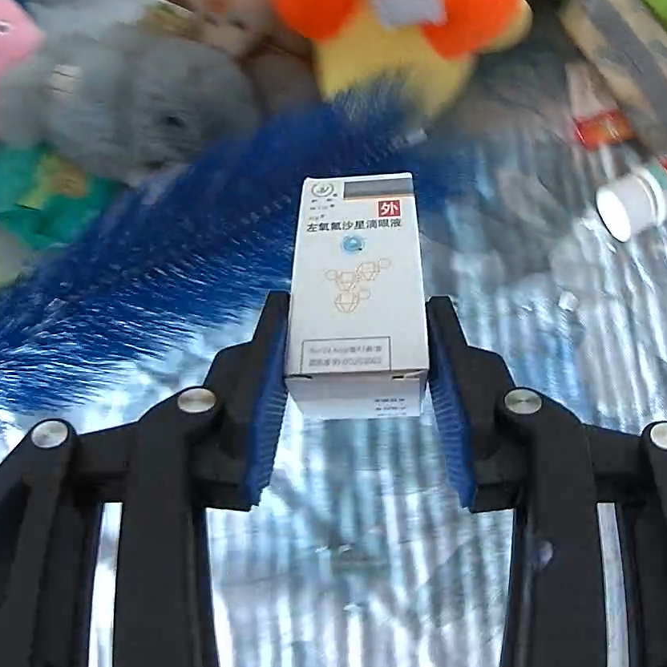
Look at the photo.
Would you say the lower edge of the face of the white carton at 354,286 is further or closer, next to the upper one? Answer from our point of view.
closer
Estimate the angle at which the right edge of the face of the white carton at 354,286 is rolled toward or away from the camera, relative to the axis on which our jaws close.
4 degrees toward the camera
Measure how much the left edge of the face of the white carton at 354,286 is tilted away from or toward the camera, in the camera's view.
4 degrees away from the camera
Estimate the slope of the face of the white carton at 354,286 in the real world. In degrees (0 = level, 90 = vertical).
7 degrees
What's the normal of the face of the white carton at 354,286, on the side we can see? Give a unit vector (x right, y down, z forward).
[-0.10, -0.39, -0.91]
